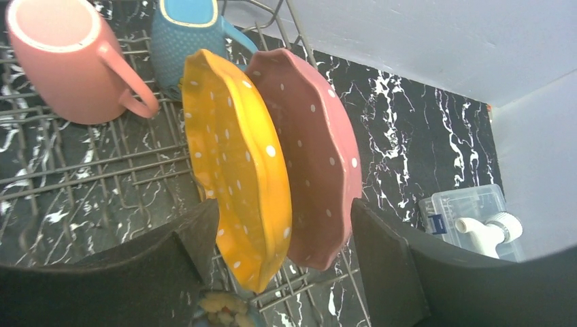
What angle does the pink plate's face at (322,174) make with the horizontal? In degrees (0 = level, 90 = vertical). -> 90°
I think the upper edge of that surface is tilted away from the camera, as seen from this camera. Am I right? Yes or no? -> No
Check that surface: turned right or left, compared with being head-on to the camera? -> Left
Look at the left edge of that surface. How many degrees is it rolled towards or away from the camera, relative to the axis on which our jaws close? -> Away by 63°
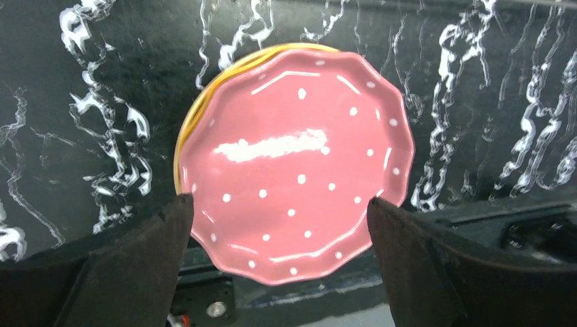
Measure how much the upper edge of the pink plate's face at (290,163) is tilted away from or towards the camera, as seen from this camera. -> Towards by 22°
